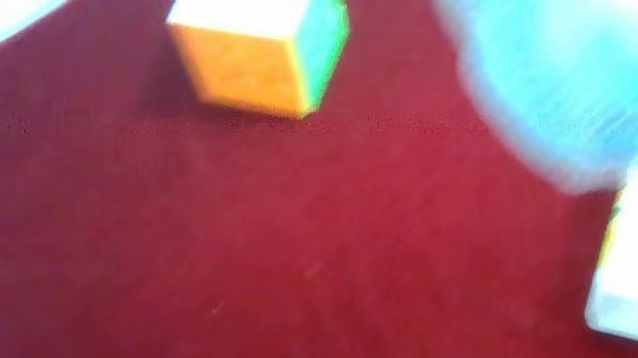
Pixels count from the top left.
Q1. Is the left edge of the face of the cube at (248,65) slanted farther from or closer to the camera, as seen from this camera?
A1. Farther.

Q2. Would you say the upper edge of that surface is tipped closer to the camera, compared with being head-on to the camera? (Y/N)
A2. Y

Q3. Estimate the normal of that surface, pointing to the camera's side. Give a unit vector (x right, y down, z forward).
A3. x=-0.30, y=0.75, z=-0.59

